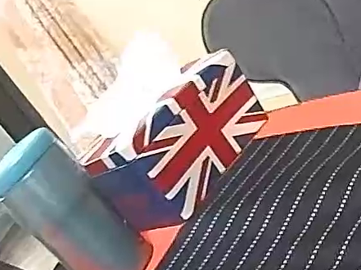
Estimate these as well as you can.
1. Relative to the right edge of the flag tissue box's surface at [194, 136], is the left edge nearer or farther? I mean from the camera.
Nearer.
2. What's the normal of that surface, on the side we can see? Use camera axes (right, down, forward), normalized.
[0.65, -0.17, -0.74]
